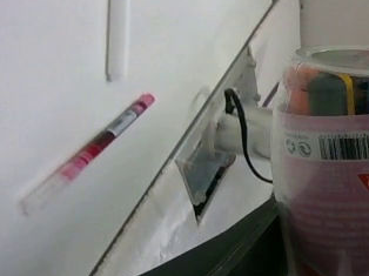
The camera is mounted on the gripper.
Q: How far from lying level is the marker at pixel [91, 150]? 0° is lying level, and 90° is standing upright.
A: 2 deg
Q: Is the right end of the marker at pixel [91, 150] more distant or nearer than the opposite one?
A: more distant
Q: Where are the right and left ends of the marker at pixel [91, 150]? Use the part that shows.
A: [151, 95] and [23, 212]
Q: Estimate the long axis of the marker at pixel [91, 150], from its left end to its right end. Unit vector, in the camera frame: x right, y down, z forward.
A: (0.49, -0.61, 0.63)
